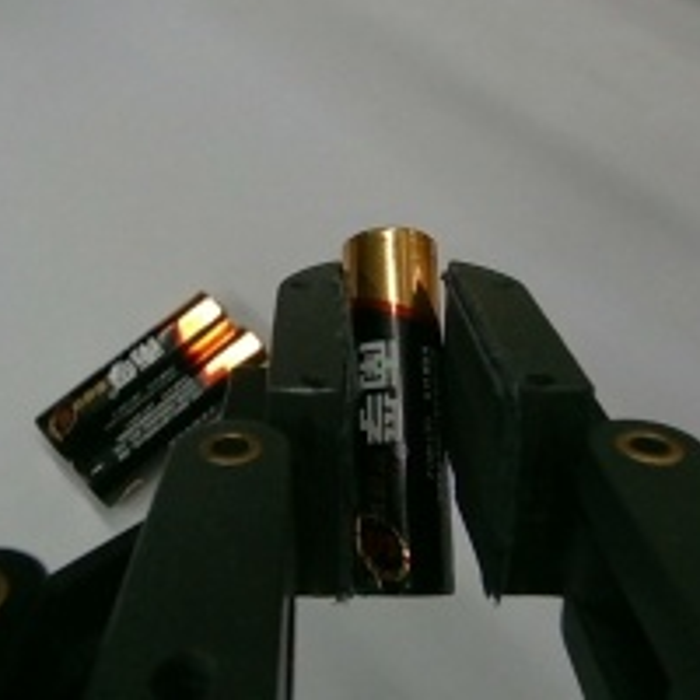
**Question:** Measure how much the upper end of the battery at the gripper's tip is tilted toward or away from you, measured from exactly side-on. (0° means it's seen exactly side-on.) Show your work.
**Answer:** Ends: upper (392,228); lower (402,593)
Axis, lower to upper (right, down, forward): x=0.00, y=-0.93, z=0.37
Result: 19° away from me

